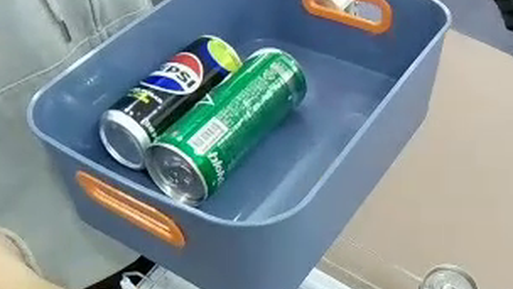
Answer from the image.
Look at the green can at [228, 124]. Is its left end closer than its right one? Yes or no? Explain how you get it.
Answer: Ends: left [162, 189]; right [295, 60]
Axis, right to left (right, down, forward): x=-0.55, y=0.58, z=-0.60
Result: yes
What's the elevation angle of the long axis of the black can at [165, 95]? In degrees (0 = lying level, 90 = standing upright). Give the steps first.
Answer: Ends: right [227, 43]; left [105, 148]
Axis, left to right (right, down, forward): x=0.53, y=-0.56, z=0.63
Up: x=-0.02, y=-0.70, z=-0.71
Result: 4 degrees
